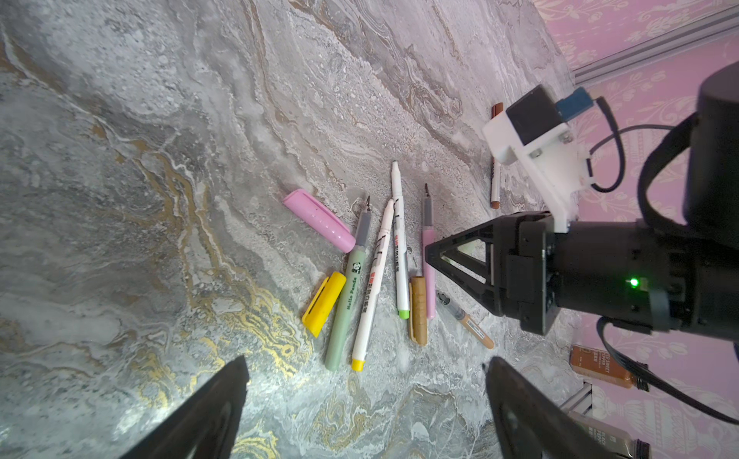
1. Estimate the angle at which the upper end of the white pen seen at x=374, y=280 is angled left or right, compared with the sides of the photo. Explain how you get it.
Ends: upper x=392, y=199; lower x=355, y=370
Result: 12° right
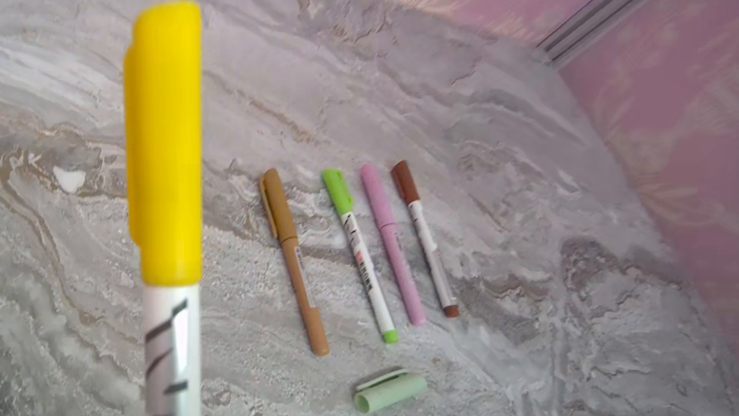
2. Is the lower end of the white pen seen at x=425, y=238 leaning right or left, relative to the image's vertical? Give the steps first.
Ends: lower x=453, y=317; upper x=398, y=161
Result: right
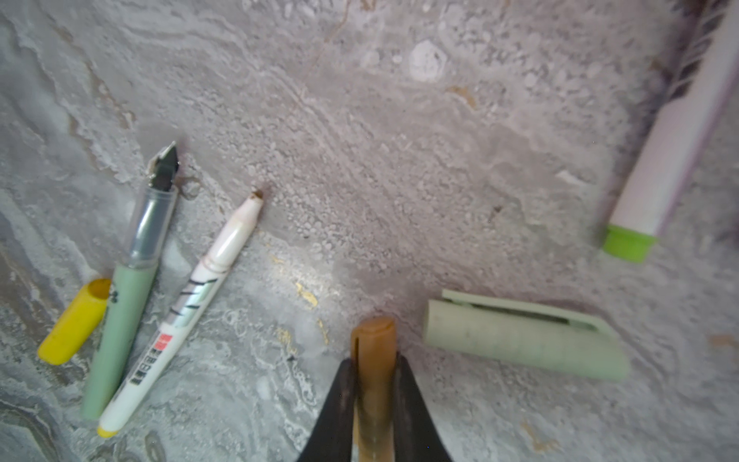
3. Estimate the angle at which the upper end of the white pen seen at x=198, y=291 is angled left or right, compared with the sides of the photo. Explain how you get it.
Ends: upper x=262, y=193; lower x=104, y=437
Result: 33° right
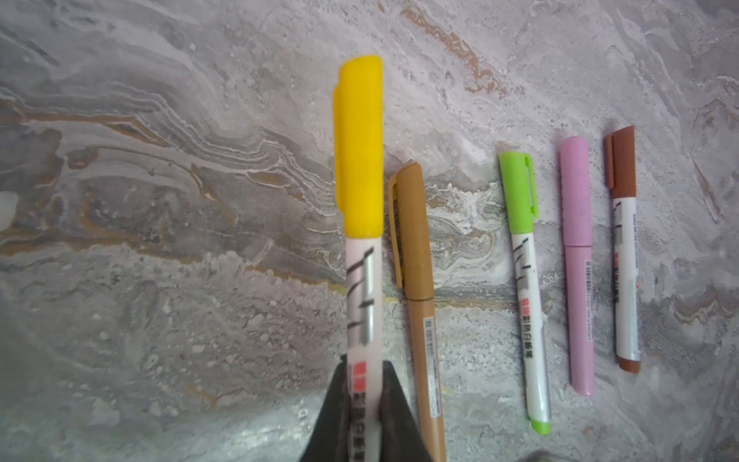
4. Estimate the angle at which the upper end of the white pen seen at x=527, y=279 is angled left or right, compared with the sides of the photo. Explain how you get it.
Ends: upper x=515, y=150; lower x=541, y=434
Result: 5° left
